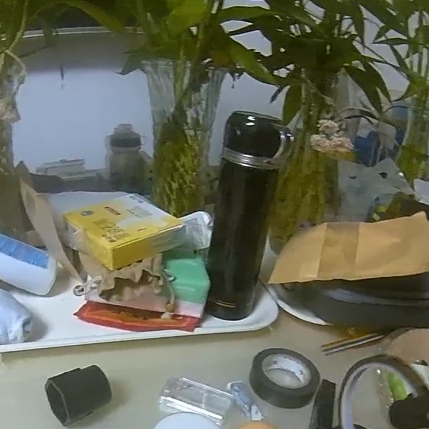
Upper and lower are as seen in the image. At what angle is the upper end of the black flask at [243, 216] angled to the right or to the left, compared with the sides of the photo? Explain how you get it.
Ends: upper [258, 113]; lower [223, 319]
Result: 10 degrees right.
